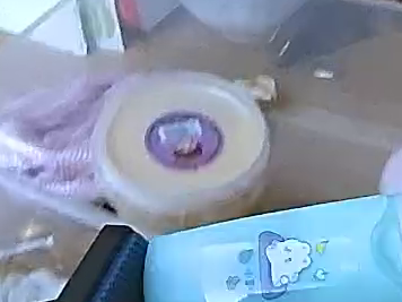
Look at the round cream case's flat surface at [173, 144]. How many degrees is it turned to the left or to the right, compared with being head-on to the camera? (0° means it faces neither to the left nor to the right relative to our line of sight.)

To the left by 3 degrees.

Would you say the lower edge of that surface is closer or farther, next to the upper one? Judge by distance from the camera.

Closer.

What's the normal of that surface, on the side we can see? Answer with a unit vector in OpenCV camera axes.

(-0.01, -0.64, -0.77)

